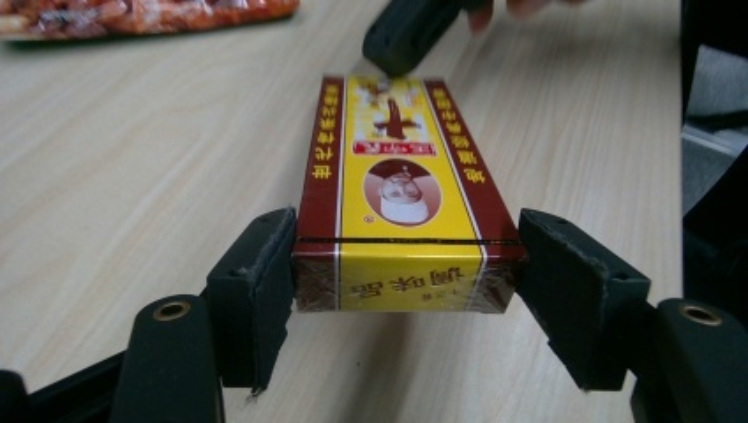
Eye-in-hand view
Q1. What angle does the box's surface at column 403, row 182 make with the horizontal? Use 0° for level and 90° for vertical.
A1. 20 degrees.

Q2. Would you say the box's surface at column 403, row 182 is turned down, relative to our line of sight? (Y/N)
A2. N

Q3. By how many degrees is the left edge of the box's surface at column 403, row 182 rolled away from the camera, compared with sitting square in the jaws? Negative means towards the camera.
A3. -3

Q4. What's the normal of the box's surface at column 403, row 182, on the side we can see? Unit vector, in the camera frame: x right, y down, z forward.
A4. [0.05, -0.77, -0.64]

